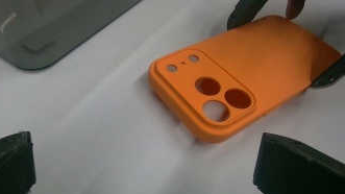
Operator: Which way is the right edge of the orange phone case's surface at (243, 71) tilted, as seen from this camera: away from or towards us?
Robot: Away
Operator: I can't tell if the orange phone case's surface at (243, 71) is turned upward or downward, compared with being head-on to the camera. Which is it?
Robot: Up
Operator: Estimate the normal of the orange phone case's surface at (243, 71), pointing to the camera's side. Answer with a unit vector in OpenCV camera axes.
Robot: [0.21, -0.63, -0.75]
